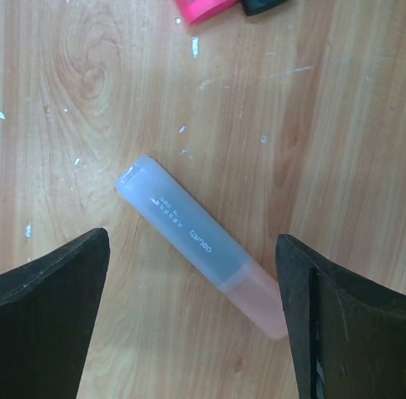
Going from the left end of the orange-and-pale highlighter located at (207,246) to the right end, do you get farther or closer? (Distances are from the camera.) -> farther
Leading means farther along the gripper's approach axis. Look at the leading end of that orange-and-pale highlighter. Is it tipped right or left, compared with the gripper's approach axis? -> left
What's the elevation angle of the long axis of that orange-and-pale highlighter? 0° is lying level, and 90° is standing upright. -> 3°
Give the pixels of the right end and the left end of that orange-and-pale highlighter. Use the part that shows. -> (291,329) and (128,168)
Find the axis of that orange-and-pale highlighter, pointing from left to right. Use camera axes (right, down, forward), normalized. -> [0.70, 0.70, 0.15]
